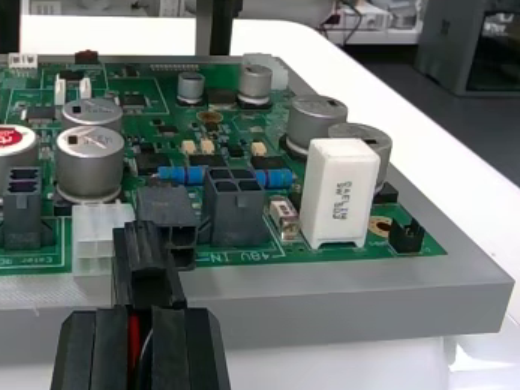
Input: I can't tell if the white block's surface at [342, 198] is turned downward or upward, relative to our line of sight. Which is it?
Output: down
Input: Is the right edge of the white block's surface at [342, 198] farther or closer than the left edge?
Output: farther
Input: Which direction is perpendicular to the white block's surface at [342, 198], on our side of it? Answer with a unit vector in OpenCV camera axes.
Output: x=0.20, y=0.47, z=-0.86
